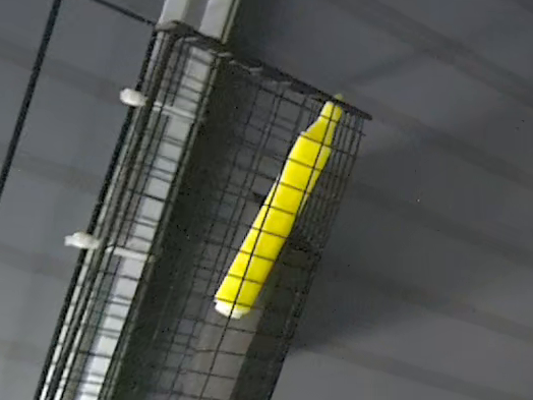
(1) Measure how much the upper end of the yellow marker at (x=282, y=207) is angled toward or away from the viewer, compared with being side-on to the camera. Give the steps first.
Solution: Ends: upper (x=335, y=102); lower (x=227, y=315)
Axis, lower to upper (right, down, forward): (0.44, -0.89, -0.06)
Result: Toward the viewer by 4°
